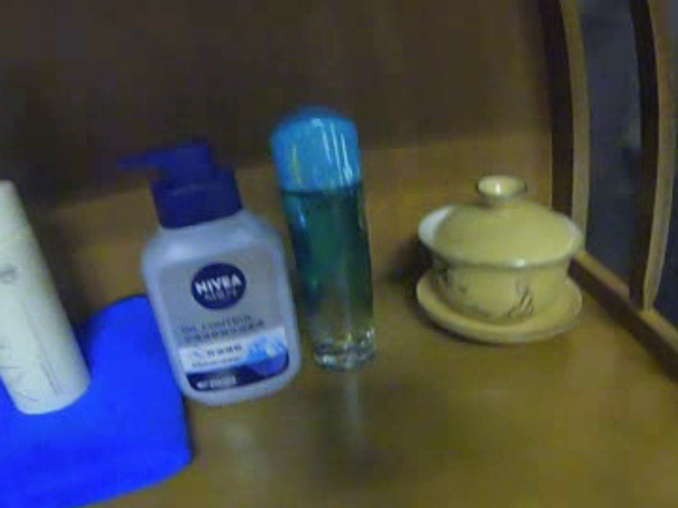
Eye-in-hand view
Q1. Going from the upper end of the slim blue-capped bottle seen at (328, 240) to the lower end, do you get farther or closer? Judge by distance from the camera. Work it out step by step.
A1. Ends: lower (345, 371); upper (305, 109)
Axis, upper to lower (right, down, forward): (0.09, 0.88, 0.47)
Result: farther

